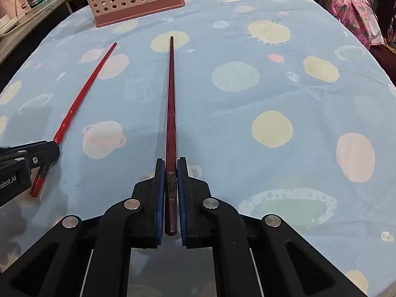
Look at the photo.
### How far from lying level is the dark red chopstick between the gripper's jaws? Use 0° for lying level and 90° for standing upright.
7°

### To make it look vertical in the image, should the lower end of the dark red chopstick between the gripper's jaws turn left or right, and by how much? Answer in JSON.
{"turn": "none", "degrees": 0}

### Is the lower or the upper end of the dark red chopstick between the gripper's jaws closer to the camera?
the lower end

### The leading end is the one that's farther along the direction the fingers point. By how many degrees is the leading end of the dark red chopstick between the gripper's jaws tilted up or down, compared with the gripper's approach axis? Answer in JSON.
{"direction": "up", "degrees": 29}

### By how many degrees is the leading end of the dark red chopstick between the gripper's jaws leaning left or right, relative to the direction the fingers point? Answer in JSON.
{"direction": "none", "degrees": 0}

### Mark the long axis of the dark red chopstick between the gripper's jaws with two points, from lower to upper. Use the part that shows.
[171, 235] and [171, 36]

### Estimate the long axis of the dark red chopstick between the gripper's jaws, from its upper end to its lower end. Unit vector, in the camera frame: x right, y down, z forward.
(0.09, 0.79, -0.60)

